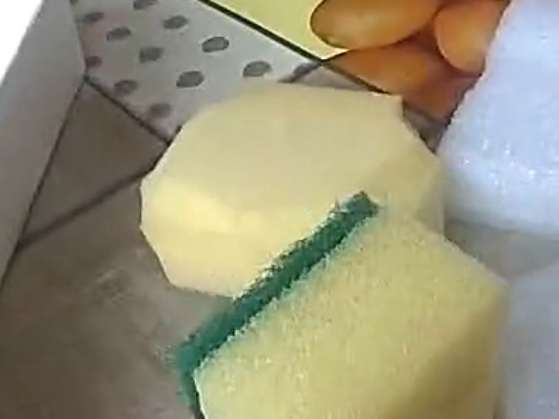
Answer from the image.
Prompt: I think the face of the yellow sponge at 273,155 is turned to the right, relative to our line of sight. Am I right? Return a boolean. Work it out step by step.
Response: Normal (right, down, forward): x=-0.15, y=-0.79, z=-0.59
Result: False

